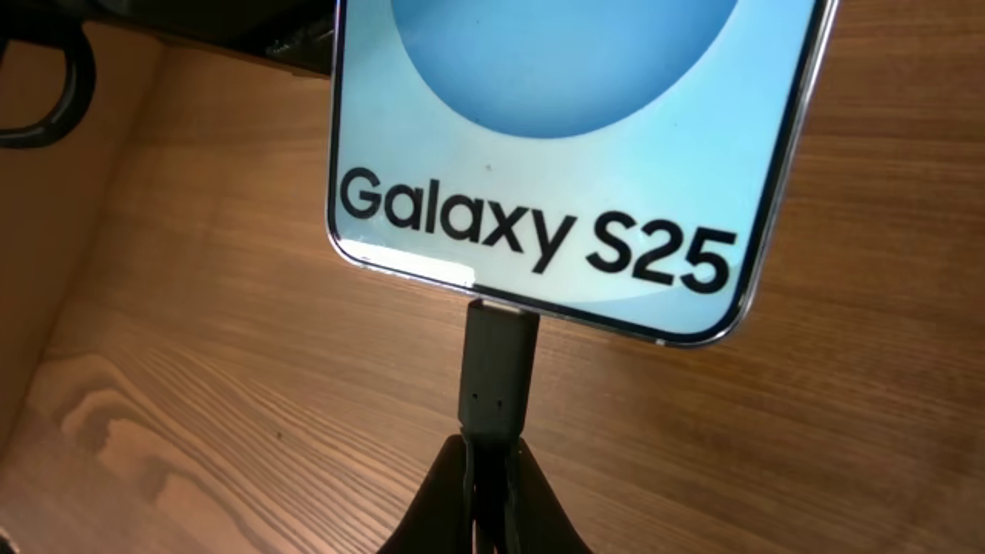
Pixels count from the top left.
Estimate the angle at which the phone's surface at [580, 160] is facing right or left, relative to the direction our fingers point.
Left by 18°.
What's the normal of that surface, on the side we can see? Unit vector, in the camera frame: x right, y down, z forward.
(-0.31, 0.16, -0.94)
